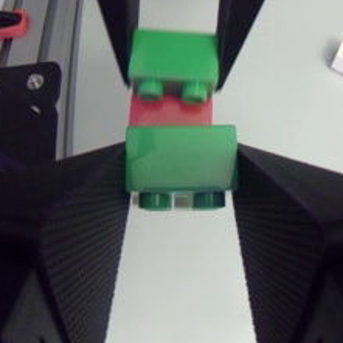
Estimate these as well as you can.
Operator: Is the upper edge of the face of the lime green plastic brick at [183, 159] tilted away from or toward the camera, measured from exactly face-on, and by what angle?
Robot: Away by 2°
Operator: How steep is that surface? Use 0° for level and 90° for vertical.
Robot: 21°
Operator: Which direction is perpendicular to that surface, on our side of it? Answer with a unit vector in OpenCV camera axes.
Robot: x=-0.02, y=0.00, z=-1.00
